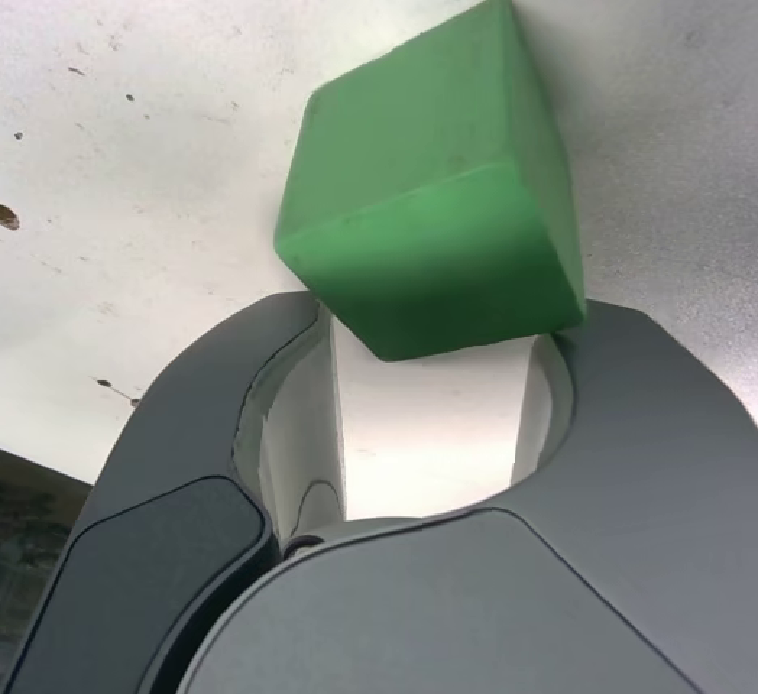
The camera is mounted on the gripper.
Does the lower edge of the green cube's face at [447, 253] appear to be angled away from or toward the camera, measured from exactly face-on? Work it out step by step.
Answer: Normal (right, down, forward): x=-0.14, y=0.82, z=-0.56
Result: away from the camera
